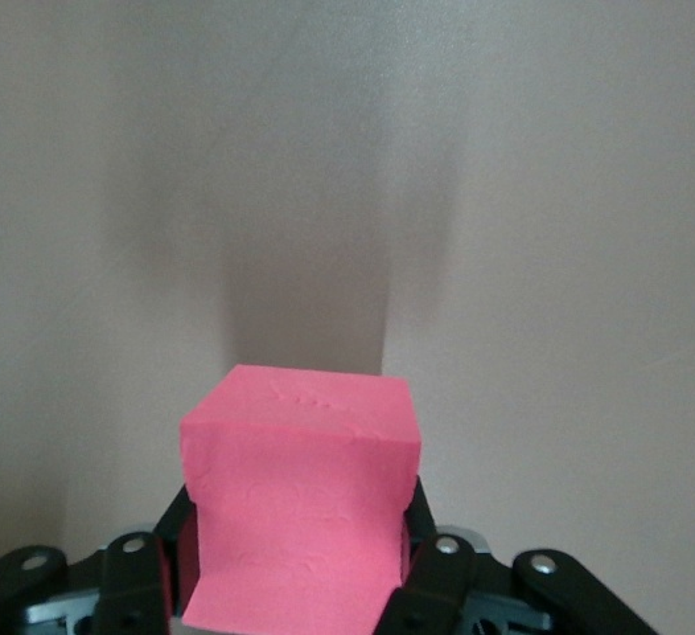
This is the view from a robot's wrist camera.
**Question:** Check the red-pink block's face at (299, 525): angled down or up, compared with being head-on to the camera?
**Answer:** down

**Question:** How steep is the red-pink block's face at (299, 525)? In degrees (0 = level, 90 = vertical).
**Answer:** 4 deg

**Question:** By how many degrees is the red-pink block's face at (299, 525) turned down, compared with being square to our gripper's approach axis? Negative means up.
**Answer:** 4

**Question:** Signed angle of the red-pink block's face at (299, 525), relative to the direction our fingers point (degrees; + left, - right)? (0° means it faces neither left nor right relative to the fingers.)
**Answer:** 3

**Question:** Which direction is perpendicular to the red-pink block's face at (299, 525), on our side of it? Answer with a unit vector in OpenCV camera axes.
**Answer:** (-0.04, 0.14, -0.99)

